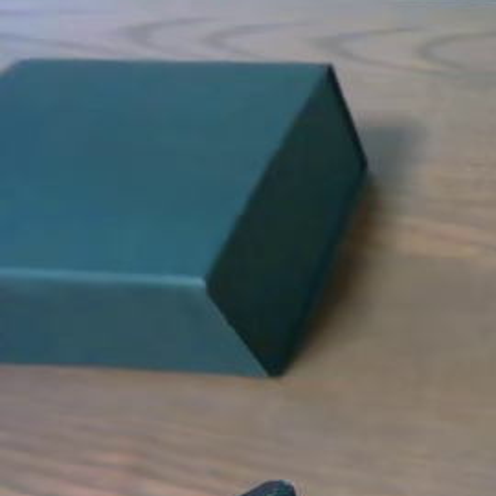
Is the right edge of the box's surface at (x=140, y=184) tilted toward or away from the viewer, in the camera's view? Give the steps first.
Normal (right, down, forward): (-0.38, -0.67, -0.64)
Result: Toward the viewer

